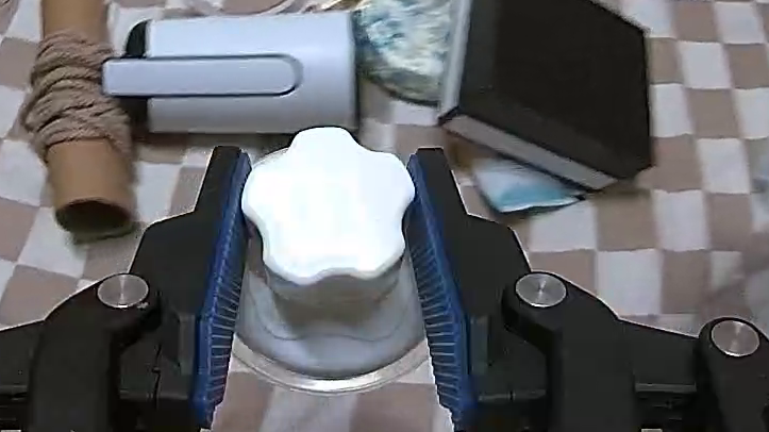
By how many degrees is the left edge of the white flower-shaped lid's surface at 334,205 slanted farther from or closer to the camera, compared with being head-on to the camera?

7 deg closer to the camera

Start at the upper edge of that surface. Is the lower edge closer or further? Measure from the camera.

closer

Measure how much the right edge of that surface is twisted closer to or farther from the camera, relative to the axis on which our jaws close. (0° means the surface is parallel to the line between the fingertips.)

6 deg farther from the camera

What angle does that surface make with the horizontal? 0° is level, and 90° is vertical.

7 deg

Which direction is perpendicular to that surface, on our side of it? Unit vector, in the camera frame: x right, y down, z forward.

(0.17, -0.40, -0.90)

